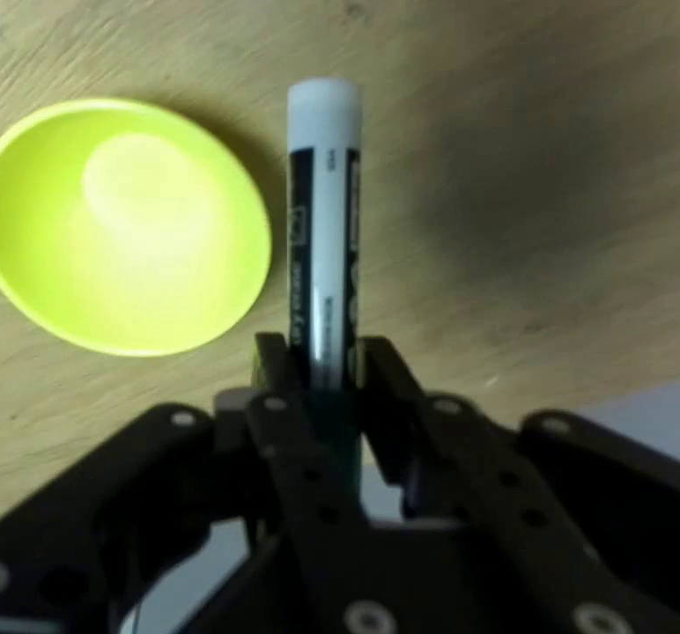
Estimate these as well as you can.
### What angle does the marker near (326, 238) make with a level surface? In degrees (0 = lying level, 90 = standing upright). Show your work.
Ends: upper (328, 77); lower (323, 389)
Axis, lower to upper (right, down, forward): [0.01, -1.00, -0.06]
Up: [0.07, 0.63, -0.77]
Result: 36 degrees

